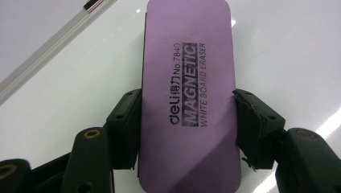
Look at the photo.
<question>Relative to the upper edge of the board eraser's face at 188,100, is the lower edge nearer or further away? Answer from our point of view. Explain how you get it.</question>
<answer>Normal (right, down, forward): x=0.04, y=-0.20, z=-0.98
Result: nearer</answer>
